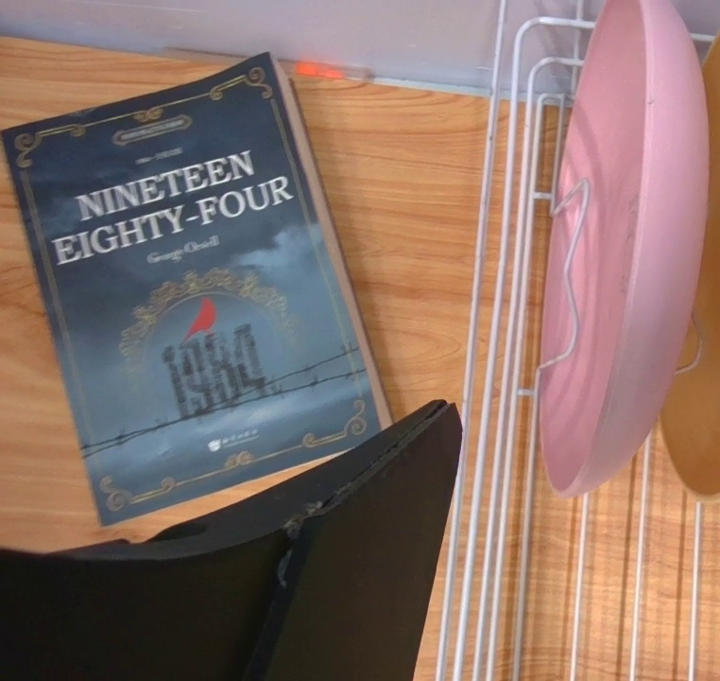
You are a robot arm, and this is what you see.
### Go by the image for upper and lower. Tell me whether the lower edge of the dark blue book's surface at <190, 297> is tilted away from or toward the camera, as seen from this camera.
toward

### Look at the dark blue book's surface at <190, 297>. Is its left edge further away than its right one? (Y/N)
Y

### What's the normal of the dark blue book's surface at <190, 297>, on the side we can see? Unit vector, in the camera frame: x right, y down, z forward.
[-0.32, -0.07, -0.94]

